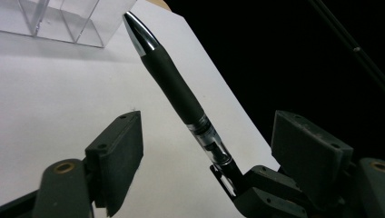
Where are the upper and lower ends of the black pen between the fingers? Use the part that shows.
(126,12) and (242,191)
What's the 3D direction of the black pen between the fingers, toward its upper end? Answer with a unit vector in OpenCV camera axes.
[-0.47, -0.74, -0.48]
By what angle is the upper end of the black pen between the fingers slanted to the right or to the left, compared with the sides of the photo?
to the left by 33 deg
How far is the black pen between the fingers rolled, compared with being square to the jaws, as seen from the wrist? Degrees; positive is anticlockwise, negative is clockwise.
29
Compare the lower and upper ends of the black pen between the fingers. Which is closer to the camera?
the upper end
